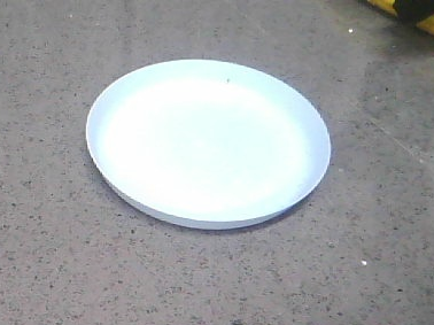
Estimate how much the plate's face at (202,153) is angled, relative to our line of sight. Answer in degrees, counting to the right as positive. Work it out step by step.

Normal (right, down, forward): (0.15, -0.73, -0.67)
Result: 12

